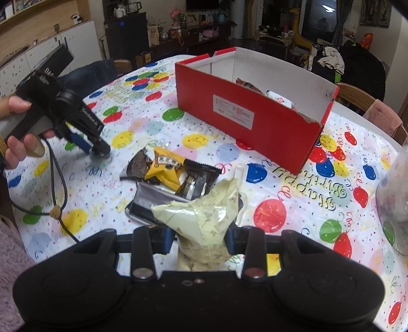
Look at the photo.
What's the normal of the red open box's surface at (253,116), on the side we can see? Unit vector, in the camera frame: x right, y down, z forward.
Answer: x=-0.67, y=0.60, z=-0.43
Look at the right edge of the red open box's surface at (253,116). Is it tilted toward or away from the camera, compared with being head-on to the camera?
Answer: toward the camera
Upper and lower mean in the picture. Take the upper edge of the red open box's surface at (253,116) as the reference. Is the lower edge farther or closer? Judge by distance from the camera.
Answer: farther
